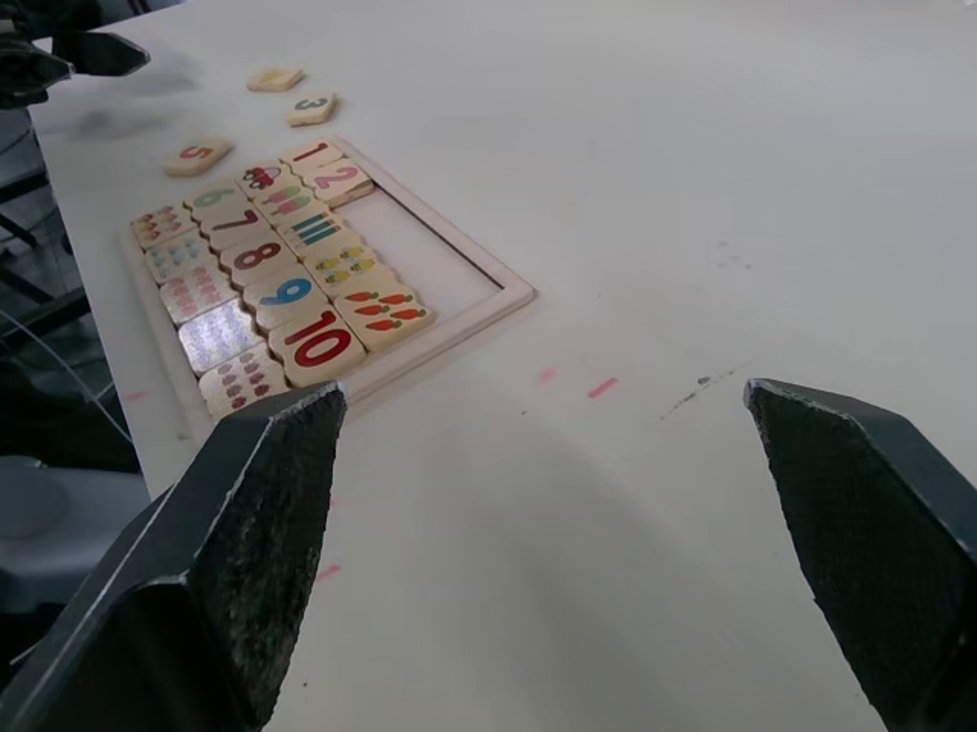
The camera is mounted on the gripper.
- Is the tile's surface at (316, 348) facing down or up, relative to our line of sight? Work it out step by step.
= Normal (right, down, forward): x=-0.16, y=-0.68, z=-0.72
Result: up
